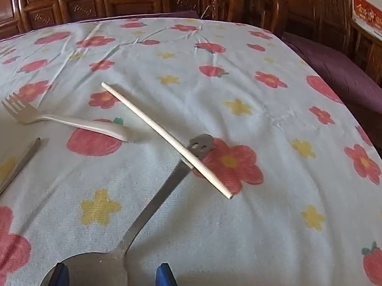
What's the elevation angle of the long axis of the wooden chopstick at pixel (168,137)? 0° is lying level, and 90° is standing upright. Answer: 1°
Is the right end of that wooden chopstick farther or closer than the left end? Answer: closer
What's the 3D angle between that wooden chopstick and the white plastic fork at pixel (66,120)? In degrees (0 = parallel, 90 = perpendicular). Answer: 30°
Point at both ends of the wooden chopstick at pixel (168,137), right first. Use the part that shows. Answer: (231,198) and (101,82)
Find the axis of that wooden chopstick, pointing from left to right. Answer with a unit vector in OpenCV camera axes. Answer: x=0.63, y=0.54, z=-0.56
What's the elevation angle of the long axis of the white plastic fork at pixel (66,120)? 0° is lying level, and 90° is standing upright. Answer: 3°
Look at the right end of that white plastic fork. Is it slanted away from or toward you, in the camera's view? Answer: toward
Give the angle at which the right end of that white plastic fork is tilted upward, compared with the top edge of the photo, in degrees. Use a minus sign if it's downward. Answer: -11
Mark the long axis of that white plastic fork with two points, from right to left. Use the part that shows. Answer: (132,135) and (0,109)
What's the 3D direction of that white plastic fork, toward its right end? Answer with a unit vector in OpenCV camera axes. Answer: x=0.93, y=0.27, z=-0.25
